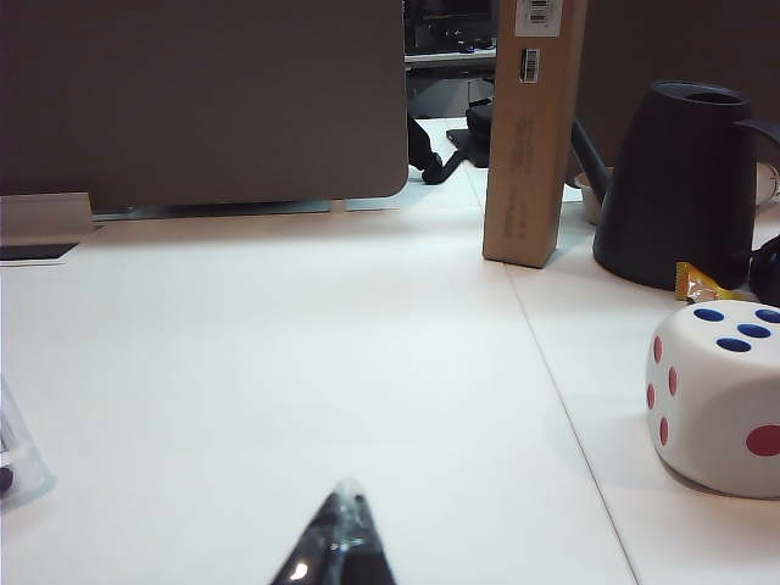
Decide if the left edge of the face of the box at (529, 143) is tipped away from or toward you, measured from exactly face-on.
away
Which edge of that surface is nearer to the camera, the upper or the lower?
upper
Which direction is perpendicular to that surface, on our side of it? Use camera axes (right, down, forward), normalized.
[-0.43, 0.44, -0.78]
